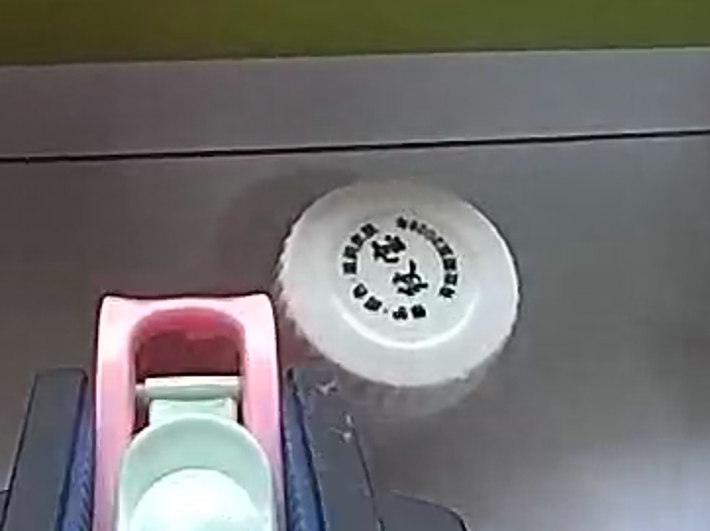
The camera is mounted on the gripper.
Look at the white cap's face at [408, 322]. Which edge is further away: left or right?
right
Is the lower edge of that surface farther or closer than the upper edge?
closer
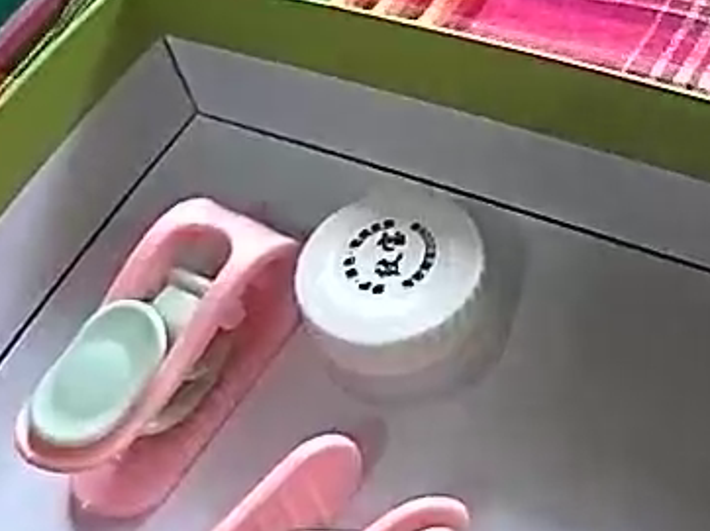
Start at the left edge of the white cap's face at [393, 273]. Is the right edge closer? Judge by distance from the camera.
yes
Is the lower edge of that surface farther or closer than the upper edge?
closer
